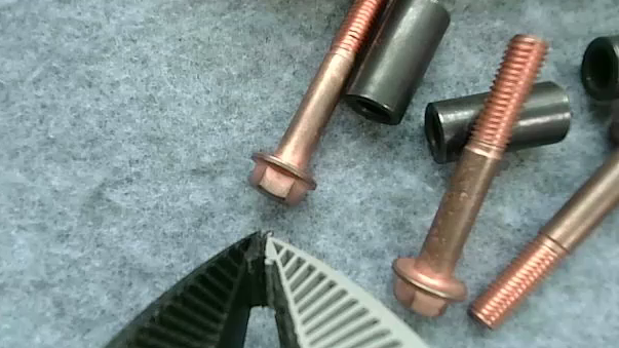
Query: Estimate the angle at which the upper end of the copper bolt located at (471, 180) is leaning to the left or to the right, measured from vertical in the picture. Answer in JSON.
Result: {"direction": "right", "degrees": 22}
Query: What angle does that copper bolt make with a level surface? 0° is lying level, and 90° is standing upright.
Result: 15 degrees
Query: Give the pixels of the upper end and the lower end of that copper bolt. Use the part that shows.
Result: (530, 36) and (417, 312)
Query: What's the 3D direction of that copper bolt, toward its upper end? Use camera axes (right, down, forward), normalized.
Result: [0.32, -0.93, -0.16]
